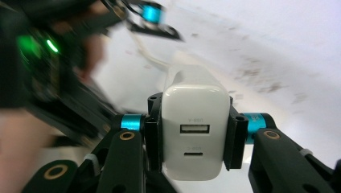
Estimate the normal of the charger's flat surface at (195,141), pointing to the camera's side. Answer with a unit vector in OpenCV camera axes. x=-0.03, y=0.30, z=-0.95
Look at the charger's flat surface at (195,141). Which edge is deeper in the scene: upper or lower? lower
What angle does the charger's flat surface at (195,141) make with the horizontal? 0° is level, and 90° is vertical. 44 degrees
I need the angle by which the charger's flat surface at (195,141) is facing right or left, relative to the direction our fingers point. 2 degrees left
